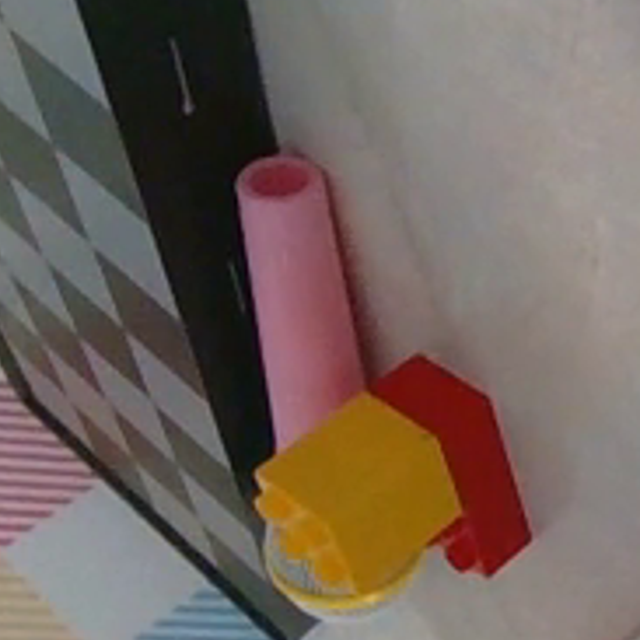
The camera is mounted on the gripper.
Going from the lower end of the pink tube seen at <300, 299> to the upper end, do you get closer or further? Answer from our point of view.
closer
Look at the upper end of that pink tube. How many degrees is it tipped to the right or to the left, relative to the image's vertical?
9 deg left
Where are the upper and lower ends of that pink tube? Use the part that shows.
<276, 155> and <324, 439>
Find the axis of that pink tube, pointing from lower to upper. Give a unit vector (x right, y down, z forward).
(-0.10, -0.77, -0.63)
